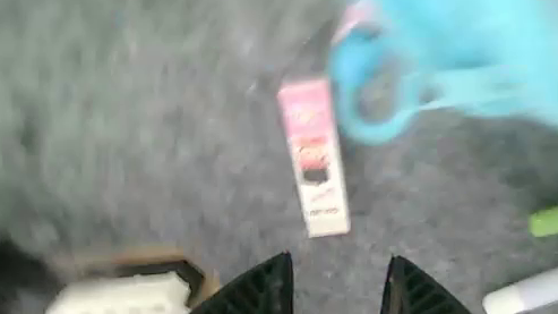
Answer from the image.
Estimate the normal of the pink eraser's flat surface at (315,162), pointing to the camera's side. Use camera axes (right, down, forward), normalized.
[-0.17, 0.41, -0.90]

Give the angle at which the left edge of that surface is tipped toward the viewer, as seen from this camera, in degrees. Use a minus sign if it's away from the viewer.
-7

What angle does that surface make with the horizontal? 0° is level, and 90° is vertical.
1°

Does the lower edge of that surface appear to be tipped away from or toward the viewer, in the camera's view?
away from the viewer

